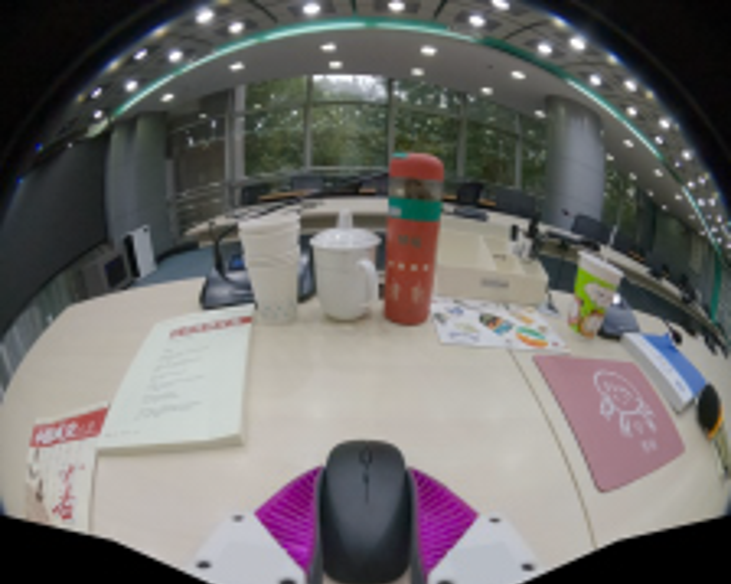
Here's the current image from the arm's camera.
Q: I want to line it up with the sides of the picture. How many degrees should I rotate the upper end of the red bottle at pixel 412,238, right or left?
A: Turn it left by 4°.
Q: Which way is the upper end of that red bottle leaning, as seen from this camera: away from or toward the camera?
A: Toward the camera.
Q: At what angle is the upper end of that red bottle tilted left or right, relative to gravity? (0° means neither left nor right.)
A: Right by 1°.
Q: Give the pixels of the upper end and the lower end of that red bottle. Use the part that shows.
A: 417,154 and 404,324
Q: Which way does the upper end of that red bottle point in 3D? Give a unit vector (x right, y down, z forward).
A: x=0.03, y=-0.94, z=-0.34
